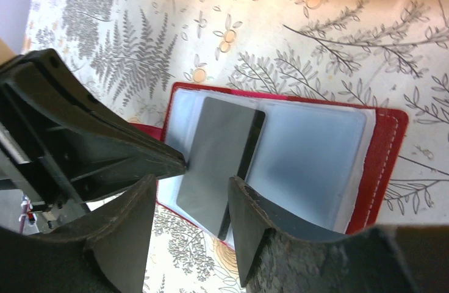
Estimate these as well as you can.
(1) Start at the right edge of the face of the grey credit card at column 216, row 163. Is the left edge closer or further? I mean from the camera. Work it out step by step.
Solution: Normal (right, down, forward): [-0.59, -0.06, -0.80]
Result: further
